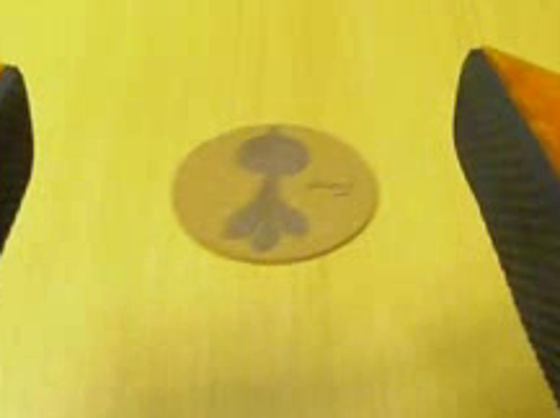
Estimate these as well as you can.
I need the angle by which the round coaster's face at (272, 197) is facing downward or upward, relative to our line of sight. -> 31 degrees up
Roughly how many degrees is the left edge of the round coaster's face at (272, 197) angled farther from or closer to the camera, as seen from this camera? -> 1 degree closer
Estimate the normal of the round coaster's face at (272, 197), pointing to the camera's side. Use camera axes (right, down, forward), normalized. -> (0.02, -0.50, -0.86)
